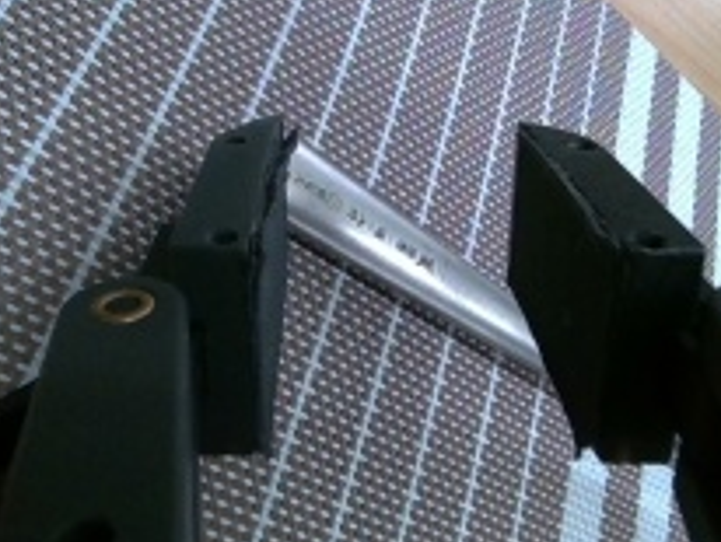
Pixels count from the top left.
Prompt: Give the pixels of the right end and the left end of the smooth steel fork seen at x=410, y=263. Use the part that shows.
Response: x=555, y=359 and x=275, y=172

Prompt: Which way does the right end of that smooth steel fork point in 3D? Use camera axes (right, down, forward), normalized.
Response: (0.74, 0.47, 0.48)

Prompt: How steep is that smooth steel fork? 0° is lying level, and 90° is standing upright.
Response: 2°

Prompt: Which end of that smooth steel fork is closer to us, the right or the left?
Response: left

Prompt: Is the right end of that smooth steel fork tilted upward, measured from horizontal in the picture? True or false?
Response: false

